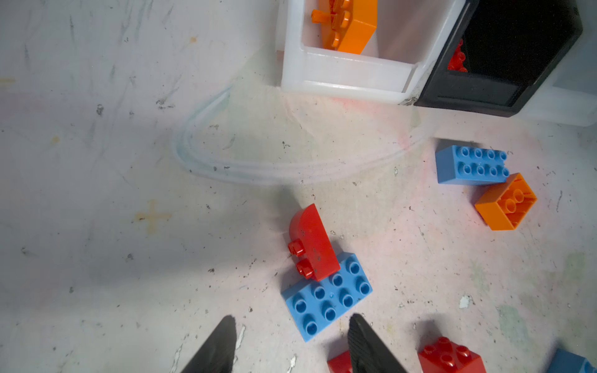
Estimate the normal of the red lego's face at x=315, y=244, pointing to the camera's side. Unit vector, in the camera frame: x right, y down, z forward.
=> [0.25, -0.19, -0.95]
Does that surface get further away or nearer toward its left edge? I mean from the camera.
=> nearer
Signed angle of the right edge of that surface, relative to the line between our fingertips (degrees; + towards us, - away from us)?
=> -13
